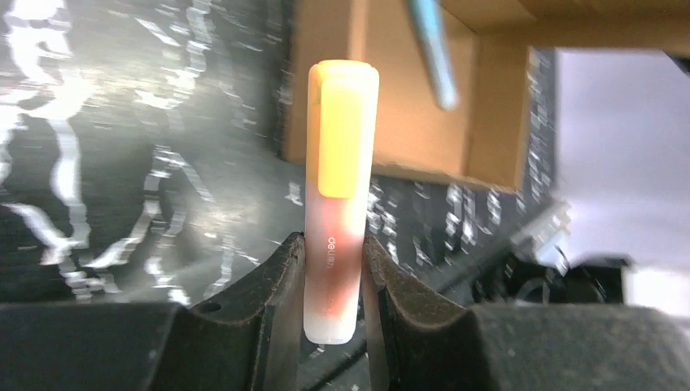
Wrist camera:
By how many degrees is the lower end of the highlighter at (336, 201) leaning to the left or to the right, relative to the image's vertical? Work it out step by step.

Ends: lower (327, 344); upper (344, 60)
Result: to the left by 3 degrees

